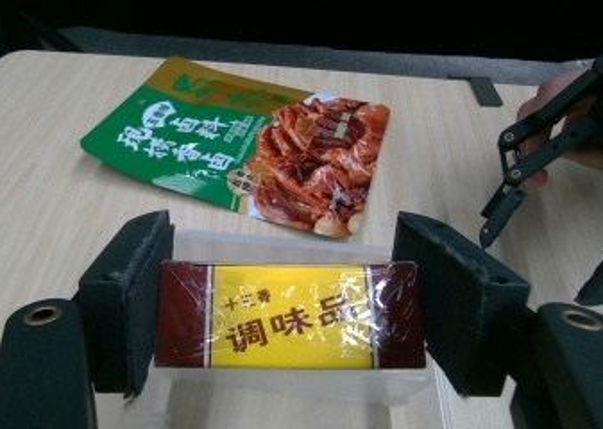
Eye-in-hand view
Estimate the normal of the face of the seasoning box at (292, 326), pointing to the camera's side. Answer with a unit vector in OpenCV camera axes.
x=0.16, y=-0.19, z=-0.97
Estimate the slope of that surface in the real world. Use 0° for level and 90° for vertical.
26°
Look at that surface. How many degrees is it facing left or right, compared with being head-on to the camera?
right by 8°
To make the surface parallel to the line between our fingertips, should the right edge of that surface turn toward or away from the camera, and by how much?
turn it toward the camera by 2°
